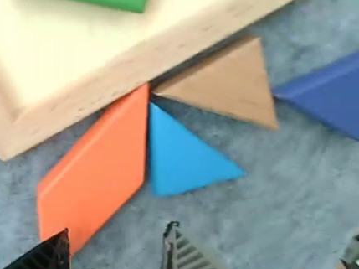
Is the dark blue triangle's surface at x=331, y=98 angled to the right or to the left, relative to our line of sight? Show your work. Normal (right, down, forward): (0.43, 0.31, -0.85)
Result: Right.
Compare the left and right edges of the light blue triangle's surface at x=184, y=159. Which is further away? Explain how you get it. Normal (right, down, forward): (0.41, 0.33, -0.85)
Result: Right.
